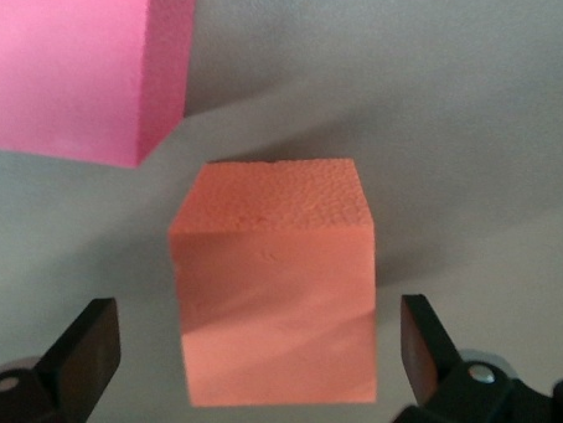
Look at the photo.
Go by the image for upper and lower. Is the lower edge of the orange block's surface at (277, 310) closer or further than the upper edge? Further.
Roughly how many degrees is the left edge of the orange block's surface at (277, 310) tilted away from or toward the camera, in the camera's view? 3° away.
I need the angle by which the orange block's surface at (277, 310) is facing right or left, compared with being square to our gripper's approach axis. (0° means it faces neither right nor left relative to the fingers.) 2° left.
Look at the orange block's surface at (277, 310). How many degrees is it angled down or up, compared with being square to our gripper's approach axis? 6° down.
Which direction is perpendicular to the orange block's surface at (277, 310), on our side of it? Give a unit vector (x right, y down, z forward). [-0.04, 0.39, -0.92]
